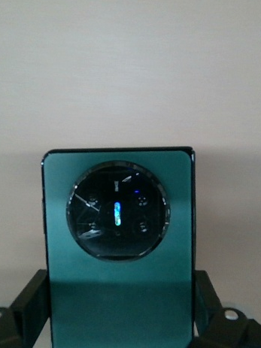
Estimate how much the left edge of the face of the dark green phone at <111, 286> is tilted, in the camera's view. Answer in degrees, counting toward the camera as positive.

-6

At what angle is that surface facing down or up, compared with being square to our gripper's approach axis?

Down by 1°

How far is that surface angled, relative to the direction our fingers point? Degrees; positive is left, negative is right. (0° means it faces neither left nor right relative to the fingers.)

0

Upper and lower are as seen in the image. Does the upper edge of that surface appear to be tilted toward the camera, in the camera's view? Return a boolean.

True

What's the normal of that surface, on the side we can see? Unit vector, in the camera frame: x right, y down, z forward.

(-0.03, 0.11, -0.99)

